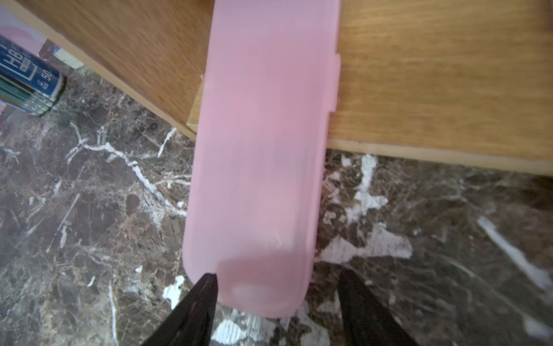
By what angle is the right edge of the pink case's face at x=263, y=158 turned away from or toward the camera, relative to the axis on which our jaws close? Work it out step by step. Normal (right, down, forward): x=-0.24, y=-0.09, z=-0.97
Line between the fingertips: x=1.00, y=0.01, z=0.01
Result: 15° toward the camera
